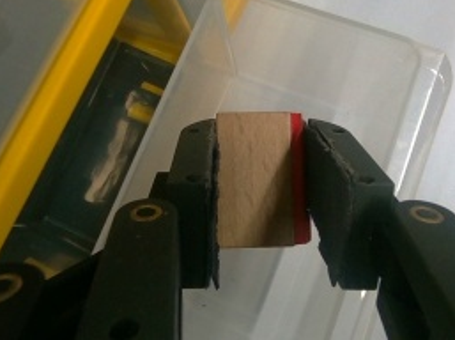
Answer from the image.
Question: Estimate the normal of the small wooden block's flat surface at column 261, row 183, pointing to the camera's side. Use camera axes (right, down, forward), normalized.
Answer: (0.02, -0.03, -1.00)

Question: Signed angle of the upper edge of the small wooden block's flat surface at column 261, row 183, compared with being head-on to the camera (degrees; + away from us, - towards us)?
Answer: 0

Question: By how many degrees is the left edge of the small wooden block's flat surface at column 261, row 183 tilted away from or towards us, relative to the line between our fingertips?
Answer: towards us by 1 degree

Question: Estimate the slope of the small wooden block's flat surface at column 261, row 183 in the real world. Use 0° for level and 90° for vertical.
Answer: 10 degrees

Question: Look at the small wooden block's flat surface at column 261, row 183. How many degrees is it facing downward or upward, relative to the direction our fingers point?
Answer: upward by 26 degrees

